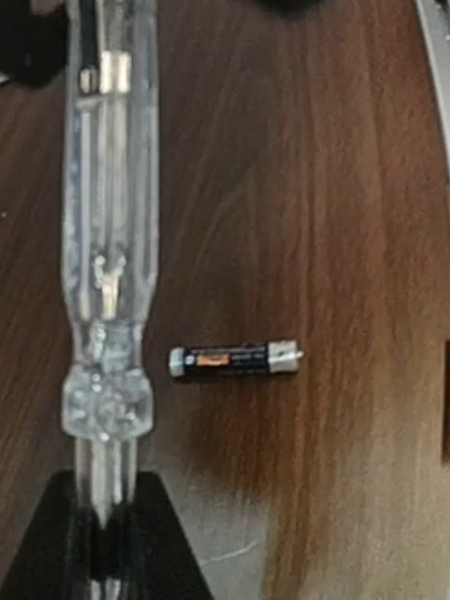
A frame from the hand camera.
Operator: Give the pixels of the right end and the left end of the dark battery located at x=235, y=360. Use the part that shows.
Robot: x=301, y=354 and x=169, y=364
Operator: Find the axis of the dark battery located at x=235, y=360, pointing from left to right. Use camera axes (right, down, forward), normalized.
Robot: [0.99, -0.08, -0.12]
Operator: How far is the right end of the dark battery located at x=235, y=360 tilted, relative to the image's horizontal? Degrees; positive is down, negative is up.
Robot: -4
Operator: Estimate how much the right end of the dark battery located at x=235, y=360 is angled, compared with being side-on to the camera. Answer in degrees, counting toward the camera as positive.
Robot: 6
